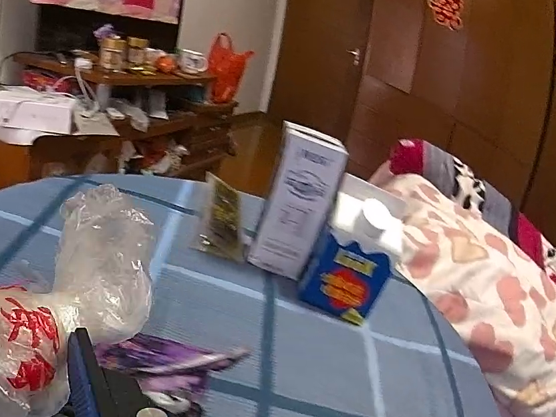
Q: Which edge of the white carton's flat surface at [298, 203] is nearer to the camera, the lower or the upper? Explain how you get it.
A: Normal (right, down, forward): x=0.02, y=0.39, z=-0.92
Result: the upper edge
